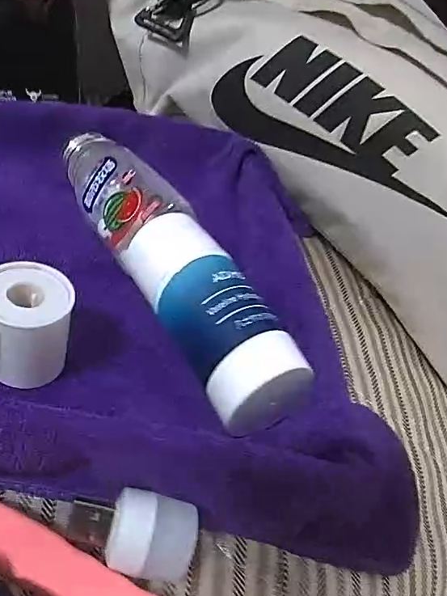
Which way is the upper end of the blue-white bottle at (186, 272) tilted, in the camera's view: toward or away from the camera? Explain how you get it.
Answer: Ends: upper (70, 141); lower (278, 420)
Axis, lower to upper (right, down, forward): (-0.50, -0.66, 0.57)
Result: Away from the camera
